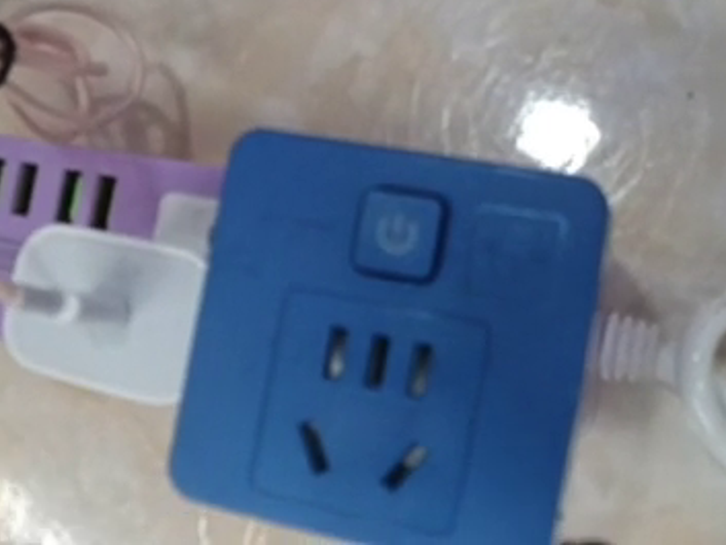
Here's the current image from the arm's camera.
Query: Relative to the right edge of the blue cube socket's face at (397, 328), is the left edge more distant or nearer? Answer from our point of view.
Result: more distant
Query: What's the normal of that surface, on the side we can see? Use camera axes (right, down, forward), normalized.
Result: x=-0.23, y=-0.05, z=-0.97
